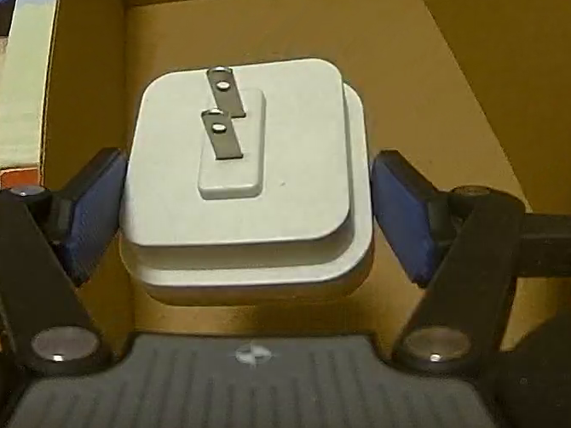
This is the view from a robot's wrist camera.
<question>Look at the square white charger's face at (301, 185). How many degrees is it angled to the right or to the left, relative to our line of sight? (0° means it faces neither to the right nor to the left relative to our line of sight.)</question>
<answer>to the left by 6°</answer>
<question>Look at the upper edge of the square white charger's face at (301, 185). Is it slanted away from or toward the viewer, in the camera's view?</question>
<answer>away from the viewer</answer>
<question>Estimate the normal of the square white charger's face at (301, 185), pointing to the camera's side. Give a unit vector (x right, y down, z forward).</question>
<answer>[-0.10, -0.48, -0.87]</answer>
